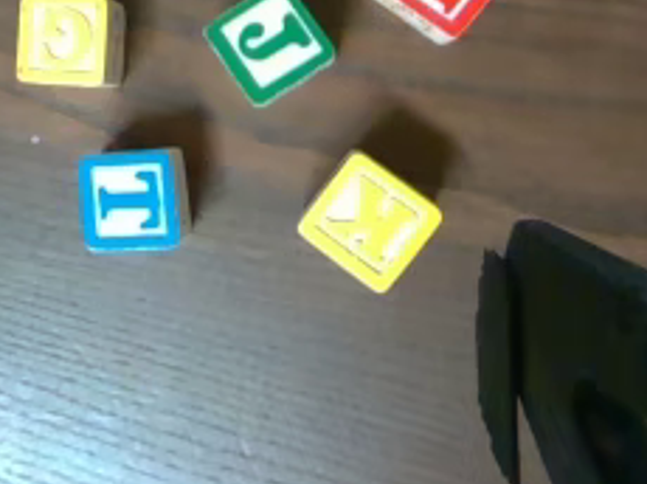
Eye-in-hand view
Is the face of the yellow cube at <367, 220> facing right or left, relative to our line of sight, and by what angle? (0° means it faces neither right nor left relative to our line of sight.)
0 deg
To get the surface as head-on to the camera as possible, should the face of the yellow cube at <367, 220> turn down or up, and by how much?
turn it up by 6 deg
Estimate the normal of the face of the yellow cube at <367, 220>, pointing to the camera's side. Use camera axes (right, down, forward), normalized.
x=-0.04, y=0.13, z=-0.99
